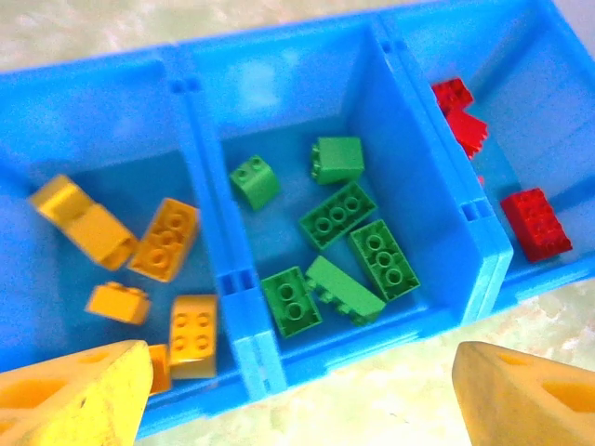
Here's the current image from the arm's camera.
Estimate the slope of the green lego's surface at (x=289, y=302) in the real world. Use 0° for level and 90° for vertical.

1°.

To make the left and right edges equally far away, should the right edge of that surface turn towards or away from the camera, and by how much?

Turn it towards the camera by 4°.

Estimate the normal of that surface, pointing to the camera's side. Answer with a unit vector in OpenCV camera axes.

(0.09, -0.32, -0.94)

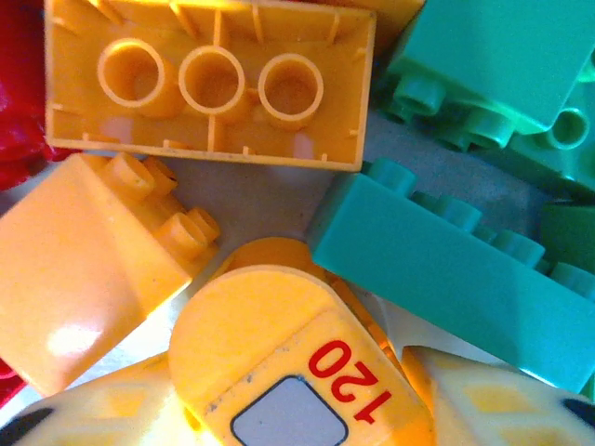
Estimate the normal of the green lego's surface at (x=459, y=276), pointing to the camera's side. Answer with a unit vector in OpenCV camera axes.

(0.04, 0.12, -0.99)

